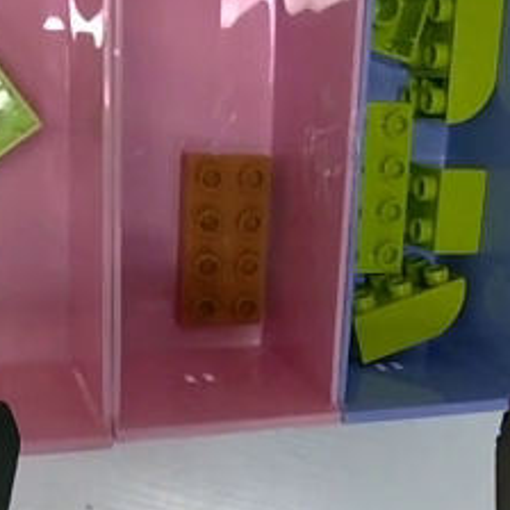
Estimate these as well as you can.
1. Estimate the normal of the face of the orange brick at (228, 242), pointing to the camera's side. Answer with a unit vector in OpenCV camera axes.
(0.33, 0.20, -0.92)
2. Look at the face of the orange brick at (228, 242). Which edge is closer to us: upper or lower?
Upper.
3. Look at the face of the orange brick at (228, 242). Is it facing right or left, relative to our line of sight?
Right.
